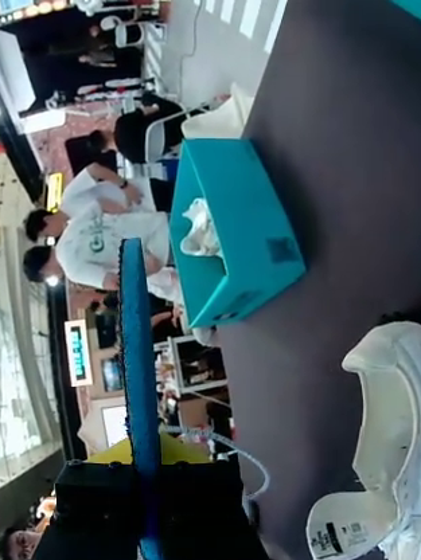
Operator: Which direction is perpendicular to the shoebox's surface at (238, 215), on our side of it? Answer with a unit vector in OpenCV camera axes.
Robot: (0.22, -0.36, -0.91)
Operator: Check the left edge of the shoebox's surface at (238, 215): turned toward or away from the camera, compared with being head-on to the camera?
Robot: toward
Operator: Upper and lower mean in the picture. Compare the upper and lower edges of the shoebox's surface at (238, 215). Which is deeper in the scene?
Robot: upper
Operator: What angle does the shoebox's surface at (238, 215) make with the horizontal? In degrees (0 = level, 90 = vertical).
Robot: 90°
